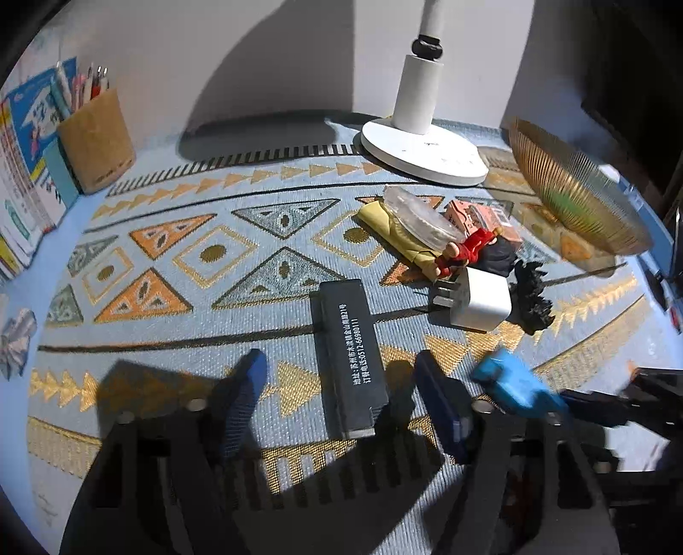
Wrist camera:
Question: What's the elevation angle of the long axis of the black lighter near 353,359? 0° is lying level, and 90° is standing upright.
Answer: 1°

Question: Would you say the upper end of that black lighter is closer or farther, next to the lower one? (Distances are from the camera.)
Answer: farther

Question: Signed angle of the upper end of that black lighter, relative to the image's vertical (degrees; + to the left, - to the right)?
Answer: 8

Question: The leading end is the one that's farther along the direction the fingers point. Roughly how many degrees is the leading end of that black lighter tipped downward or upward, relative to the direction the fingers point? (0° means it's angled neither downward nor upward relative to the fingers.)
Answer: upward by 41°

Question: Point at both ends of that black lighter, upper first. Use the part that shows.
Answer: 343,279 and 364,438

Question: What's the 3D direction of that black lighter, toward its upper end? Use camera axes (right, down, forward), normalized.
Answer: (-0.11, -0.81, 0.58)

